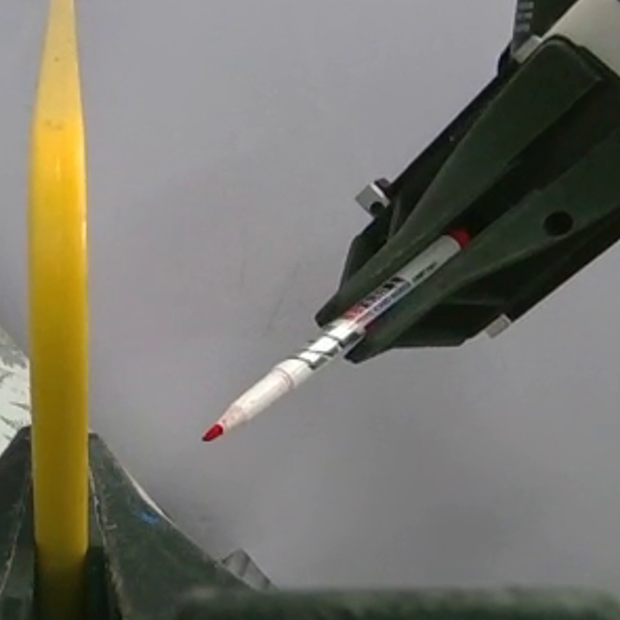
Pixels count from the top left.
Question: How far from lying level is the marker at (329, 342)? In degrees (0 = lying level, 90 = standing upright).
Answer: 47 deg.

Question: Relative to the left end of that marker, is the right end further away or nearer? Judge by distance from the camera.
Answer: Further away.

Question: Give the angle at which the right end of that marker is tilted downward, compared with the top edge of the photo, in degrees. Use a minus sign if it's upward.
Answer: -39

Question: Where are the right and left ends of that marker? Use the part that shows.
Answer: (464, 233) and (204, 442)

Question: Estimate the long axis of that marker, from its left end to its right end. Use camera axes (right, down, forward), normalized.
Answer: [0.65, -0.52, 0.55]

